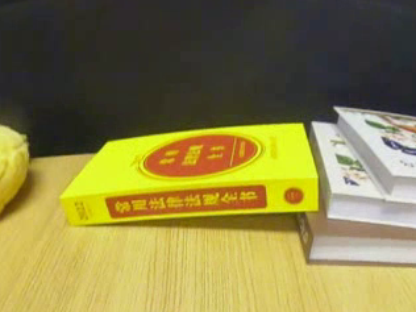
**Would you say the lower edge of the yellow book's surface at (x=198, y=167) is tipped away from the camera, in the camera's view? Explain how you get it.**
Normal (right, down, forward): [-0.16, -0.91, -0.39]
Result: no

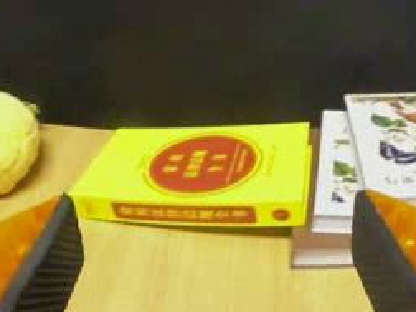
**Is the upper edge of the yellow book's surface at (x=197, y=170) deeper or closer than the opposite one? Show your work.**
Normal (right, down, forward): [-0.19, -0.78, -0.60]
Result: deeper

